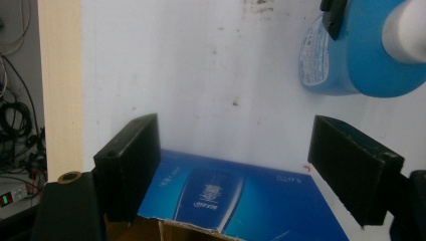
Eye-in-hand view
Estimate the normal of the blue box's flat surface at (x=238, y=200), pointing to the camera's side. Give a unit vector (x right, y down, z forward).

(0.12, -0.98, -0.17)

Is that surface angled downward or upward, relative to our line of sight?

upward

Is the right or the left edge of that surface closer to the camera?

the left edge

